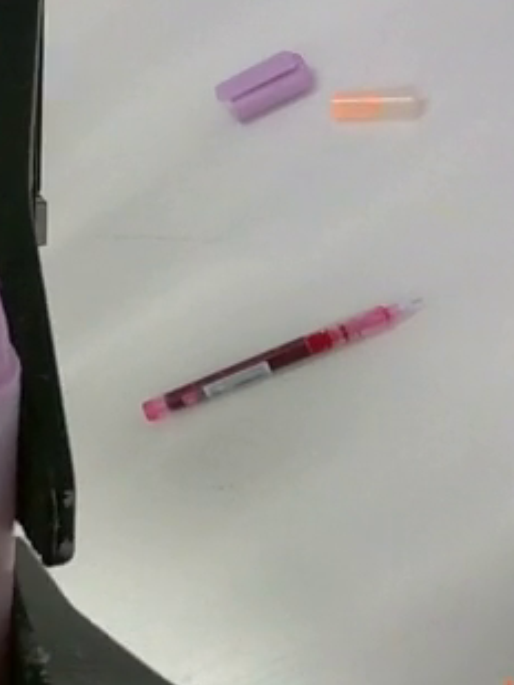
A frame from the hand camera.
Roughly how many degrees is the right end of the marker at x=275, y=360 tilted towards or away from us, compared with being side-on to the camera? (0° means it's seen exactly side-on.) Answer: towards by 1°
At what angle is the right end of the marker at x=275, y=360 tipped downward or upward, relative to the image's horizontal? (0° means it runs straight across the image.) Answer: up by 22°
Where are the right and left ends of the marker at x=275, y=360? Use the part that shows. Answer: x=419, y=302 and x=144, y=413
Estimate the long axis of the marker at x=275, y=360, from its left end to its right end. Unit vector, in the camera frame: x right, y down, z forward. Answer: [0.92, -0.39, -0.03]
